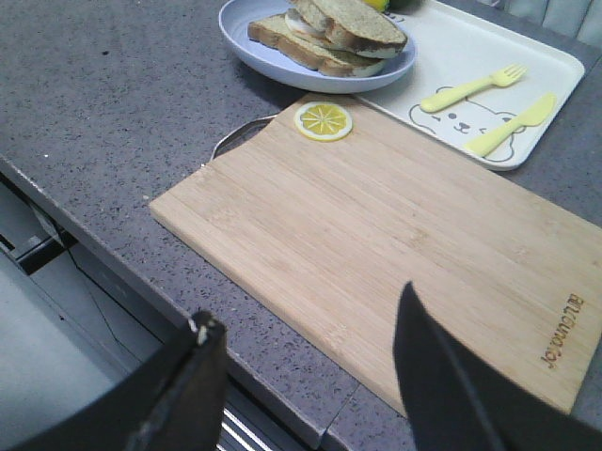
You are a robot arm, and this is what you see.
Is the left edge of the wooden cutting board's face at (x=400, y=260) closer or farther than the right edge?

Closer.

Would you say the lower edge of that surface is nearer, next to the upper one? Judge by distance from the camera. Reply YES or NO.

YES

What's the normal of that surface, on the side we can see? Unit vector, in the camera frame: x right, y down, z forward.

[0.07, -0.62, -0.78]

